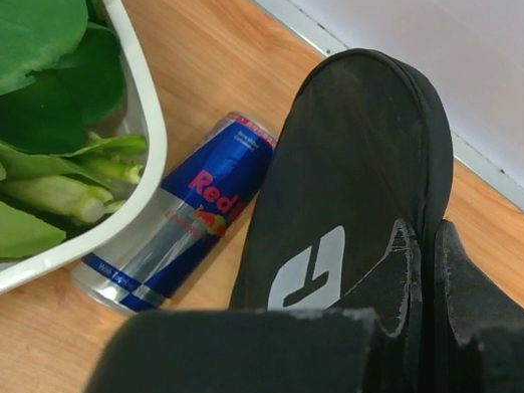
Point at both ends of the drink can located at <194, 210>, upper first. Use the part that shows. <261, 125> and <117, 310>
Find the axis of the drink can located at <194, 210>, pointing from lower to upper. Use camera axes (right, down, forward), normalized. x=0.54, y=-0.81, z=0.24
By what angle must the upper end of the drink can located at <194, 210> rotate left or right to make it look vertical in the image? turn it 38° left
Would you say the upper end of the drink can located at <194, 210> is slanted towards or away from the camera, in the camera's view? away
